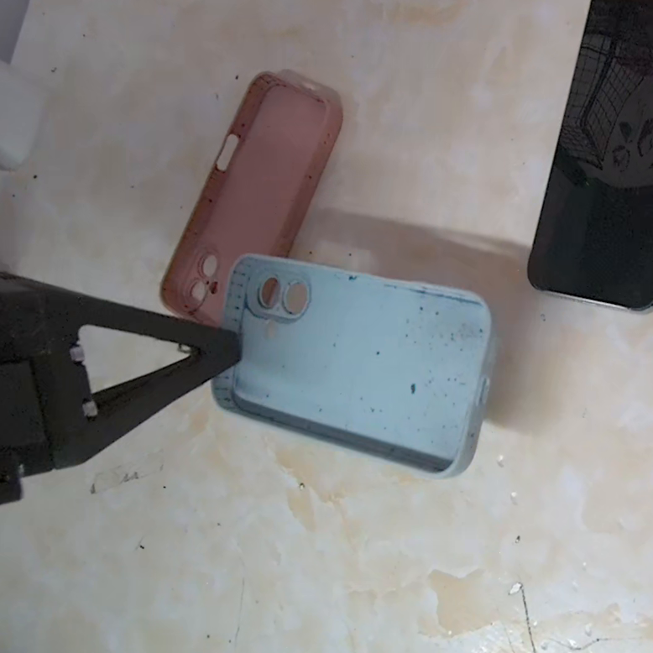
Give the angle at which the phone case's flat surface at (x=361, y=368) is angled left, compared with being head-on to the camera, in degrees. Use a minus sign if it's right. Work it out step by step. Normal (right, down, forward): [-0.73, -0.16, -0.66]
Result: 45
